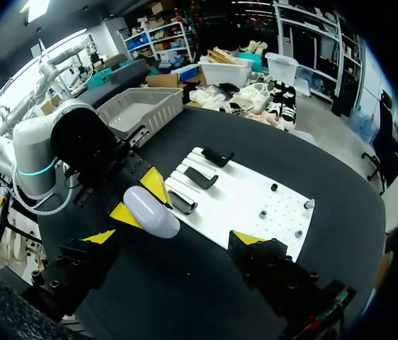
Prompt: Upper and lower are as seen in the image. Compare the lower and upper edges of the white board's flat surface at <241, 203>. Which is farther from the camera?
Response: upper

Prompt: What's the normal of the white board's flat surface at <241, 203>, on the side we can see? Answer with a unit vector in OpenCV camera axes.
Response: x=-0.13, y=-0.60, z=-0.79

